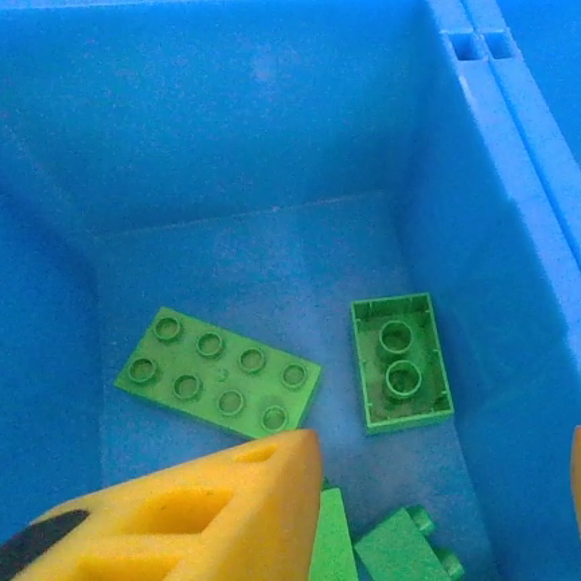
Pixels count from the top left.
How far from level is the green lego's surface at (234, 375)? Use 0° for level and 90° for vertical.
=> 1 deg.
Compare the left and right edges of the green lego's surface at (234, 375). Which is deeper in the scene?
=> Left.
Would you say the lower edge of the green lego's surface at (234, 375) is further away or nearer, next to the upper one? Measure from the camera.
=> Nearer.
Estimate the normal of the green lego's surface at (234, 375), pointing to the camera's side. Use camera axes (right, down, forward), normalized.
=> [-0.08, -0.36, -0.93]
